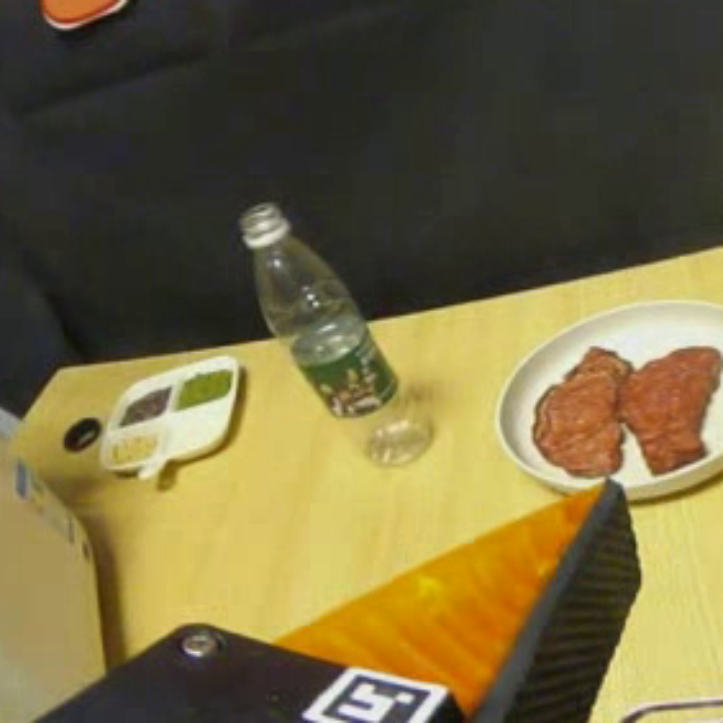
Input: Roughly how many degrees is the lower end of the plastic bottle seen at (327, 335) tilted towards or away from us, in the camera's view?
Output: Away by 21 degrees.
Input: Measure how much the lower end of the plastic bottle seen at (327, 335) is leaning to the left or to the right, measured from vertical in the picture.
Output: Right by 33 degrees.
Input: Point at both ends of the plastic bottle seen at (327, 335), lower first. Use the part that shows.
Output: (414, 457) and (252, 207)
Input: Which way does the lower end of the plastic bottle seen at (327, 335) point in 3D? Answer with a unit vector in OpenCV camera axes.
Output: x=0.47, y=0.79, z=0.40
